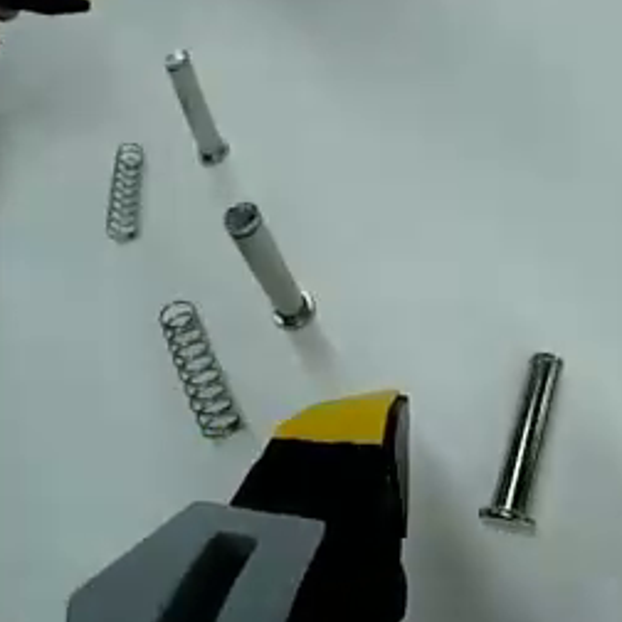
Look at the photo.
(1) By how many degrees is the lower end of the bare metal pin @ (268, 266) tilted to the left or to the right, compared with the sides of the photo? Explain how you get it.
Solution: Ends: lower (303, 324); upper (235, 206)
Result: To the right by 30°.
